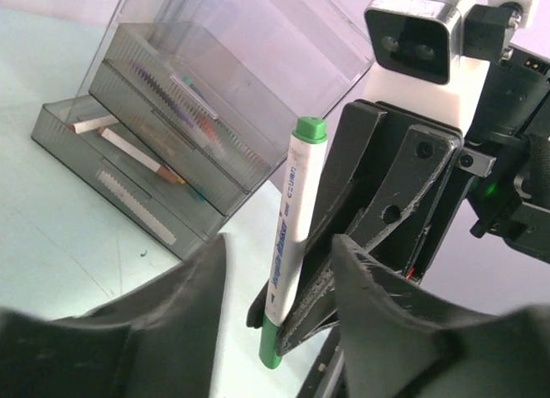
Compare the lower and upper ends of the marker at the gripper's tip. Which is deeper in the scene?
Lower
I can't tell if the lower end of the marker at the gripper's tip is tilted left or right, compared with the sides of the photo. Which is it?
Left
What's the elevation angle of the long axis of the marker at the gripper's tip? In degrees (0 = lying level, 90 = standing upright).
58 degrees
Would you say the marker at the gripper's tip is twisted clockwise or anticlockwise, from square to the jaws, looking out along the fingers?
Clockwise
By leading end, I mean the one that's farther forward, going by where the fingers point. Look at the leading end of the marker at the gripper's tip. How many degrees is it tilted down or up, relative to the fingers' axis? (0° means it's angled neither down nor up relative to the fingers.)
67 degrees up
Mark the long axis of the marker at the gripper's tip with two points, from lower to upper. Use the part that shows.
column 266, row 367 and column 314, row 117
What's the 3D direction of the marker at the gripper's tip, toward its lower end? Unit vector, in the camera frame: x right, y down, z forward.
x=-0.14, y=0.88, z=0.46
